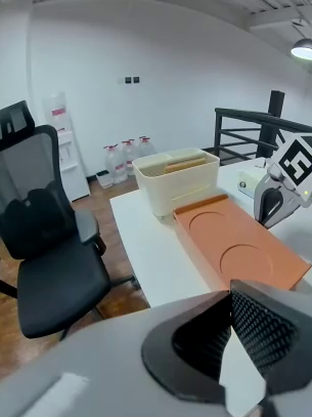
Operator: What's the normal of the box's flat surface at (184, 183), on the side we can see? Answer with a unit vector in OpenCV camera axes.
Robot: (0.37, 0.52, -0.77)
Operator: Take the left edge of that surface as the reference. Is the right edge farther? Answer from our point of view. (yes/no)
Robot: Yes.
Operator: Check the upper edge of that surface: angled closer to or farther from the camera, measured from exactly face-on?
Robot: Closer.
